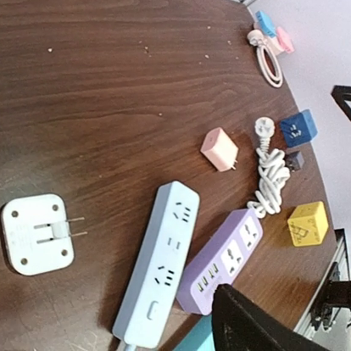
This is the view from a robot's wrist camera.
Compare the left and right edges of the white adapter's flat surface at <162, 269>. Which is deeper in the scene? right
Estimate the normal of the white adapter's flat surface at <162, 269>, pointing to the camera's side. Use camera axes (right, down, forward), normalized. [0.66, -0.21, -0.72]
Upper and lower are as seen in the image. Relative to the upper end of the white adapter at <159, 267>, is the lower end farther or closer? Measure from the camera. closer
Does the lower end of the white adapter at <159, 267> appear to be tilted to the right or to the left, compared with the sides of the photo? left
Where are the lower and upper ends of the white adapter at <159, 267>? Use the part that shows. <130, 350> and <182, 182>
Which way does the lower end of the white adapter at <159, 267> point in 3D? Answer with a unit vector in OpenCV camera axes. [-0.22, 0.86, -0.45]
